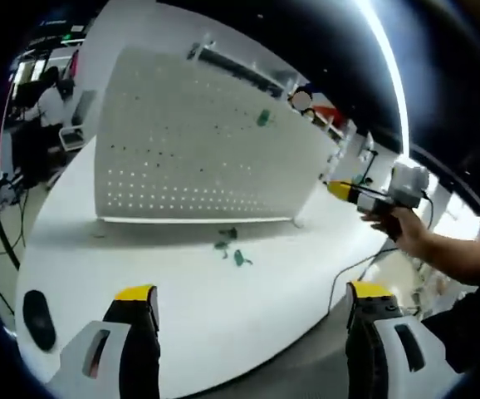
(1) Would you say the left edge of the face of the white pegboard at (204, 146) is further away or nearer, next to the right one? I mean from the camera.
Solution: Nearer
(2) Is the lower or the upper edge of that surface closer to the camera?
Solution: Upper
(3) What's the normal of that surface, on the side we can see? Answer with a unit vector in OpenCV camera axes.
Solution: x=0.47, y=0.55, z=-0.69
